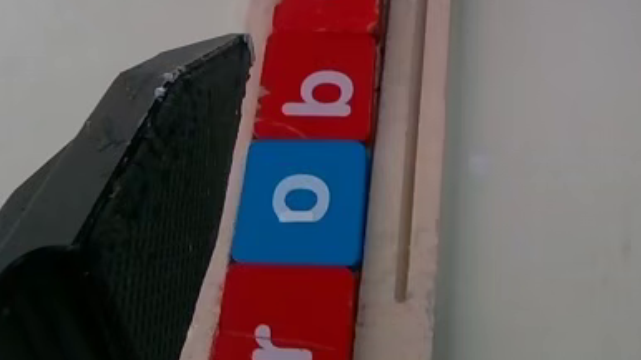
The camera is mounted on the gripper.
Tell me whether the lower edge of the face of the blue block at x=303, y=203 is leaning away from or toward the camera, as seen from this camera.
toward the camera

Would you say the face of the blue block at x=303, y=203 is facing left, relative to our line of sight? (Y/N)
Y

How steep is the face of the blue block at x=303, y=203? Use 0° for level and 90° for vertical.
1 degree

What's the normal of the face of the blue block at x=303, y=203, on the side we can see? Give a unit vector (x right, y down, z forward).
(-0.12, -0.25, -0.96)

